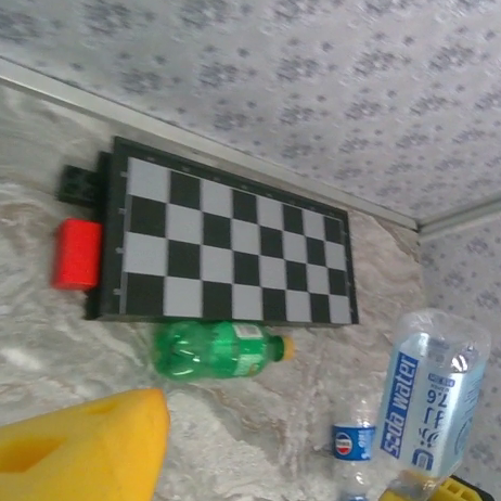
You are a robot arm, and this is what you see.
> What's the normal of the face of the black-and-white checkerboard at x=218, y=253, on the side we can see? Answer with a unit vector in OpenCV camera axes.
[0.59, -0.25, -0.77]
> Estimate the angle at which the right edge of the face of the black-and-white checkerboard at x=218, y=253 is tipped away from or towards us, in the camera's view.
Away from us by 33°
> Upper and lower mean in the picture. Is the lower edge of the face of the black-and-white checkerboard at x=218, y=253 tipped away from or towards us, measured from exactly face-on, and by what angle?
Towards us by 17°
